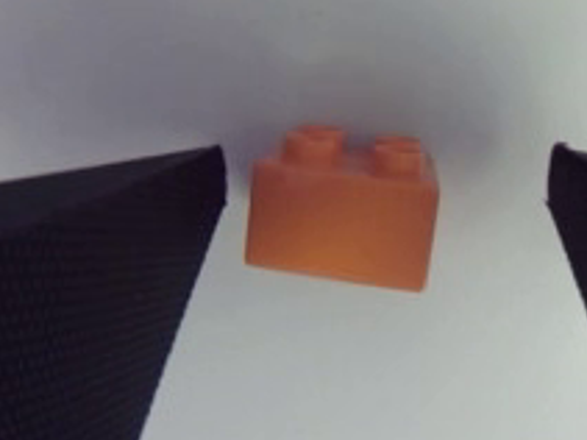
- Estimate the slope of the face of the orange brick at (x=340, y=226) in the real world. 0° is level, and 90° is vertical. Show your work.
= Normal (right, down, forward): (-0.19, 0.26, -0.95)
Up: (-0.19, 0.24, -0.95)
Result: 1 deg
